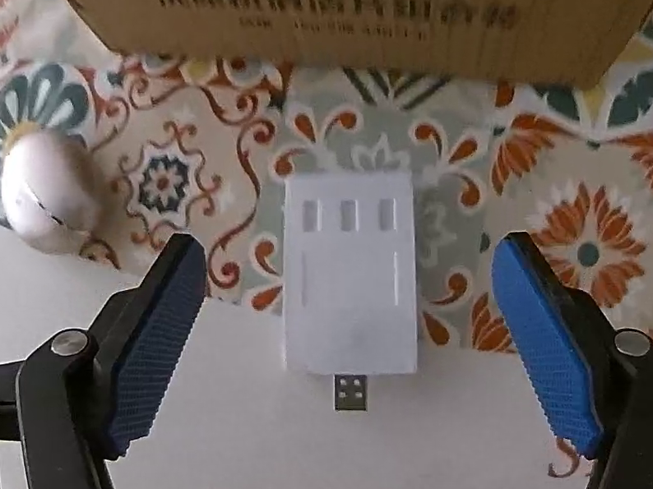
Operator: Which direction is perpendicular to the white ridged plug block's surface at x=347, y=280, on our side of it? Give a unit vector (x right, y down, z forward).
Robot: [-0.14, -0.13, -0.98]
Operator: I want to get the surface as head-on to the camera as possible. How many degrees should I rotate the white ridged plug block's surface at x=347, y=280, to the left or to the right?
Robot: Turn it 6° right
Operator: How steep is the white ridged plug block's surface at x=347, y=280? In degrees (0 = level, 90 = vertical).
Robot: 1°
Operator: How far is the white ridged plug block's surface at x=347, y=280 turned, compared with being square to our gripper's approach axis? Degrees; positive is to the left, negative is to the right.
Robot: 7
